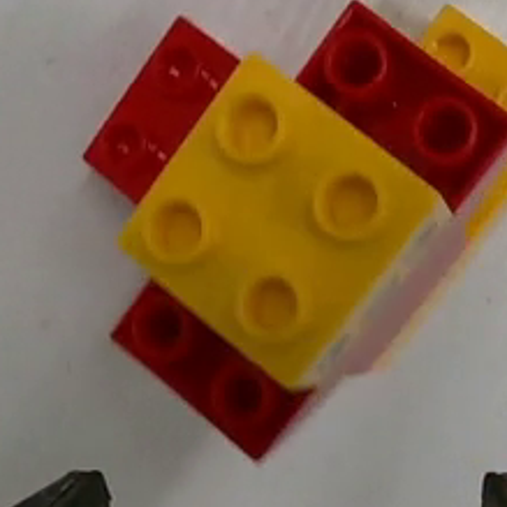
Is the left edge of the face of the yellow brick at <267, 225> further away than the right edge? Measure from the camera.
Yep

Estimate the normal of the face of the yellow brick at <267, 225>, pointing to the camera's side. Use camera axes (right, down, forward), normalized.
[-0.26, -0.07, -0.96]

